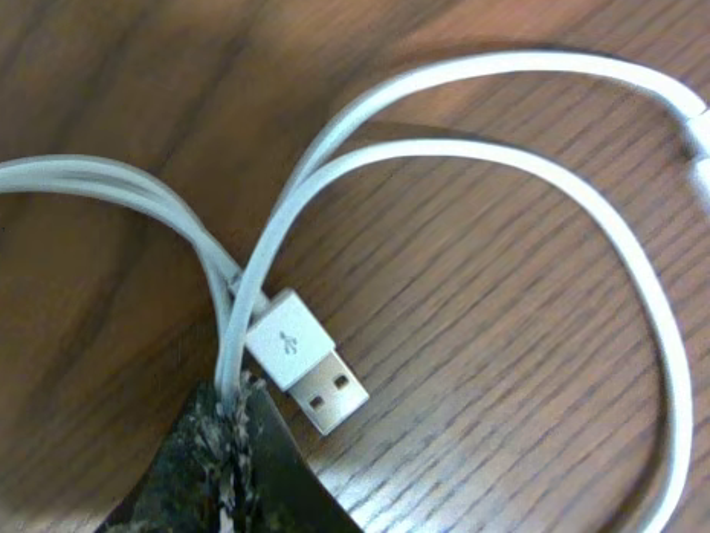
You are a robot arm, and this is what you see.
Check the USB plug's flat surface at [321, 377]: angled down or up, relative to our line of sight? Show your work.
Normal (right, down, forward): [0.33, 0.13, -0.93]
Result: Down.
